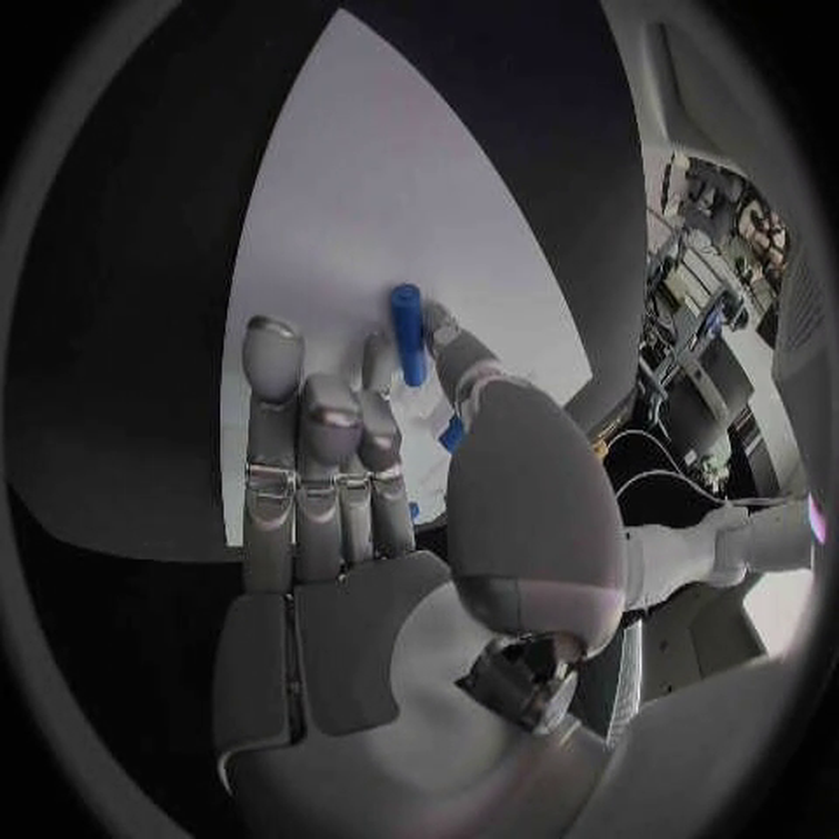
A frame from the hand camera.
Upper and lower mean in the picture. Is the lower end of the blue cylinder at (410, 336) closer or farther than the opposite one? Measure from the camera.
Farther.

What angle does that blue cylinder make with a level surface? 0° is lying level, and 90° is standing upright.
3 degrees.

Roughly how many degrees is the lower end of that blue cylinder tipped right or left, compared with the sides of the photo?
Right by 8 degrees.

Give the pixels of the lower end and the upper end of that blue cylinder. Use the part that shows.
(417, 386) and (403, 284)

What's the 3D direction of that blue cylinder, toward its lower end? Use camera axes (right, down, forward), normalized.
x=0.10, y=0.56, z=0.82

